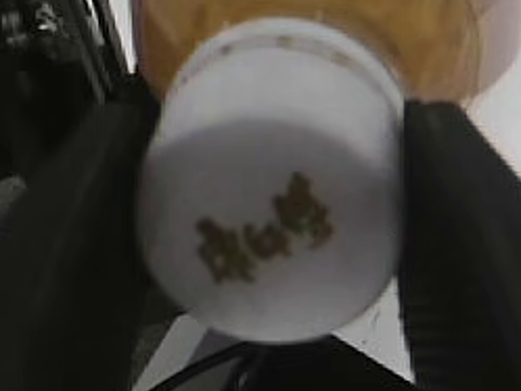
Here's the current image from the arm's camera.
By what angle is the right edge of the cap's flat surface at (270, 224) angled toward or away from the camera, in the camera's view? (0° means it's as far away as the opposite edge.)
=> 6 degrees toward the camera
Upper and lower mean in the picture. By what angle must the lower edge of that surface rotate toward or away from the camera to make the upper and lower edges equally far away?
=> Turn it 28 degrees toward the camera
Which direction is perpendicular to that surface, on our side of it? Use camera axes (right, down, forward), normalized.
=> x=-0.10, y=0.45, z=-0.89
